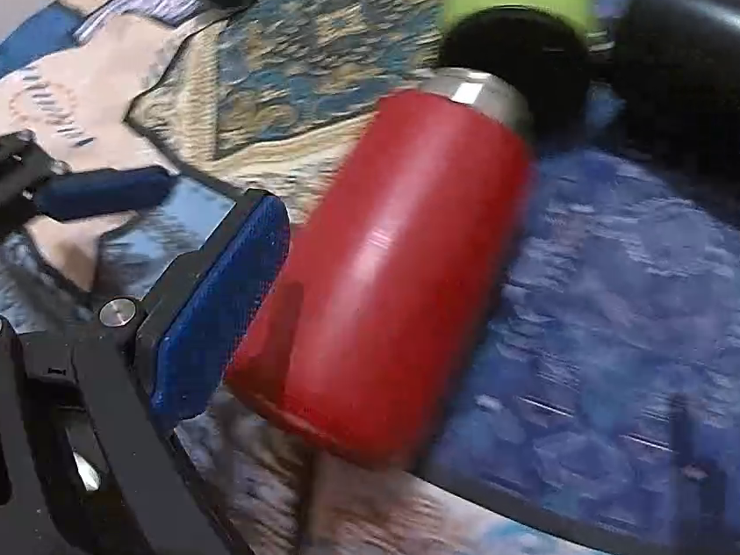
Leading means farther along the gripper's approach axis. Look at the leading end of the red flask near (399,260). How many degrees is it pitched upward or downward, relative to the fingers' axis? Upward by 29°
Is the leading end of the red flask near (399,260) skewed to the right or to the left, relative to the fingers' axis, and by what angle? To the right by 20°
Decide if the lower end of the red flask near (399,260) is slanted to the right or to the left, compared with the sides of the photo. To the left
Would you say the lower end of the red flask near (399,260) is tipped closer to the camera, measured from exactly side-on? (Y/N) Y
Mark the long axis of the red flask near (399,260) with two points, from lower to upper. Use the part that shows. (311,442) and (489,75)
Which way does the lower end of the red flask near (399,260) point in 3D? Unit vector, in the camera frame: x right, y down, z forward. (-0.44, 0.86, -0.26)
